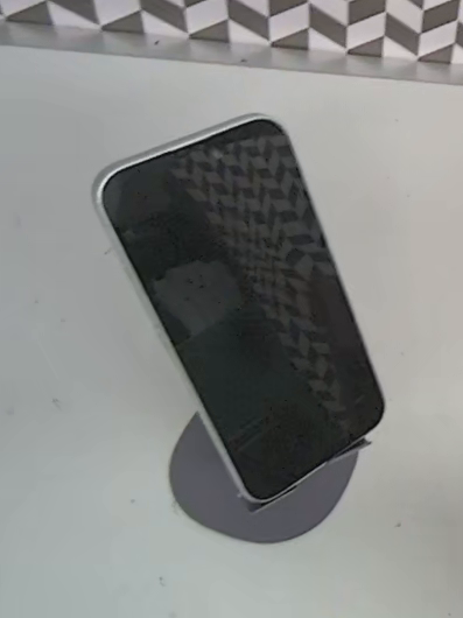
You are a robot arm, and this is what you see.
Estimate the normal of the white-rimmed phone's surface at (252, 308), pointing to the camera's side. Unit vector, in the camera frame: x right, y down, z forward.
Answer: [0.38, 0.27, -0.89]
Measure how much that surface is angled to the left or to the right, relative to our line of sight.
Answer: 24 degrees right.
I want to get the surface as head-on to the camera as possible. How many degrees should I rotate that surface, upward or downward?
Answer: Turn it 17 degrees up.
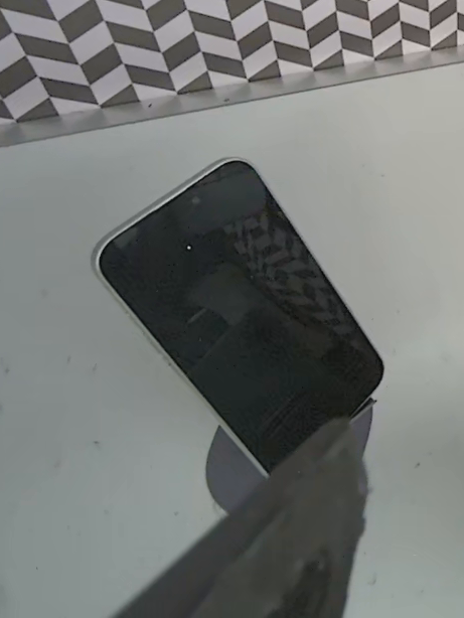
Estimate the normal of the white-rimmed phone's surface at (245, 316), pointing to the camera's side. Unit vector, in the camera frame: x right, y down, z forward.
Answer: [0.38, 0.20, -0.91]
